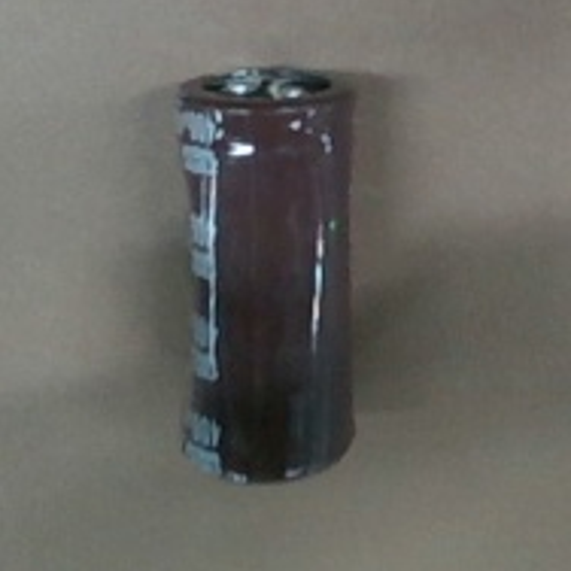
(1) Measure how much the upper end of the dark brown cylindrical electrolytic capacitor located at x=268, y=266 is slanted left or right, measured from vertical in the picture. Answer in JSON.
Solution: {"direction": "none", "degrees": 0}
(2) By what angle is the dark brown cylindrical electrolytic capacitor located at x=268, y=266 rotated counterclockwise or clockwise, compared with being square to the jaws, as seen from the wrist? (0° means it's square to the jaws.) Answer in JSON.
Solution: {"direction": "clockwise", "degrees": 2}
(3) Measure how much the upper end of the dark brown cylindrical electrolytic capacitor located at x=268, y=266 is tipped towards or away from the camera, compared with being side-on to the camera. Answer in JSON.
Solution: {"direction": "towards", "degrees": 20}
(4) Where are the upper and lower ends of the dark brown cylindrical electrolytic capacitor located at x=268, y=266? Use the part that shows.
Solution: x=269, y=68 and x=267, y=480
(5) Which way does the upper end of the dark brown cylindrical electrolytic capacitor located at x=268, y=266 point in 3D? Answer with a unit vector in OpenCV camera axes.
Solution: [0.00, -0.94, -0.35]
